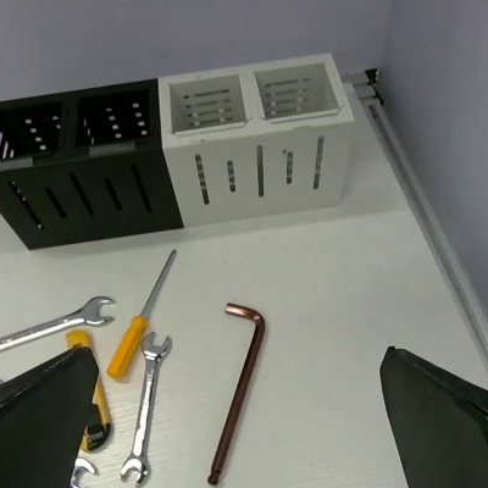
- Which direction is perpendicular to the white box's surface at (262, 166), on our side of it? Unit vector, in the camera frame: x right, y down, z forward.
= [0.13, 0.81, -0.58]
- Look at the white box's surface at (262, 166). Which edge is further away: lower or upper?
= lower
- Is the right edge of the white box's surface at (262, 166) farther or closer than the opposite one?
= farther
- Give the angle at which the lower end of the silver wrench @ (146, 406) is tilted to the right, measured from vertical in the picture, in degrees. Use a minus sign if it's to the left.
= -9
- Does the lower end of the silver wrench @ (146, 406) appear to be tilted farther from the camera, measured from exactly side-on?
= no
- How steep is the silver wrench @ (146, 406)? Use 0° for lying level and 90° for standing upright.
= 0°
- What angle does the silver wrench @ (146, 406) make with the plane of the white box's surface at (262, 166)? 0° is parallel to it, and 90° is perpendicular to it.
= 79°
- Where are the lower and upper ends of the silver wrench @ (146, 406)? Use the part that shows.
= (133, 485) and (158, 333)
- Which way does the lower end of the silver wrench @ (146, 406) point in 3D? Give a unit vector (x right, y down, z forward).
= [-0.06, 0.82, -0.57]
